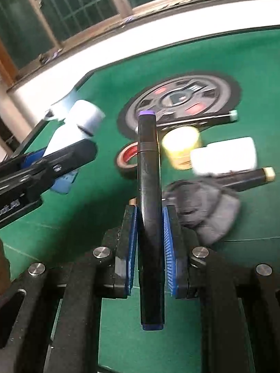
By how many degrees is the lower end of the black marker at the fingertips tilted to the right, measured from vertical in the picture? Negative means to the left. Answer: 1
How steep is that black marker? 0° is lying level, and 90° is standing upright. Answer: 18 deg
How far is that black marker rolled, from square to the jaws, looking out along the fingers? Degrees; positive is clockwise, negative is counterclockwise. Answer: -1
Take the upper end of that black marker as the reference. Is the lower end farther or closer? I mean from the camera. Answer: closer
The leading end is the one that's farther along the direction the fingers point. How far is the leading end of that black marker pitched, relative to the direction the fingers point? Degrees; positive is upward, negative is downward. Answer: 46
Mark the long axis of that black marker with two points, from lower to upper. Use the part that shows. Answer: (152, 330) and (147, 111)
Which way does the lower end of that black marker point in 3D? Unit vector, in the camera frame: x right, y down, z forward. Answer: (0.00, 0.93, -0.37)
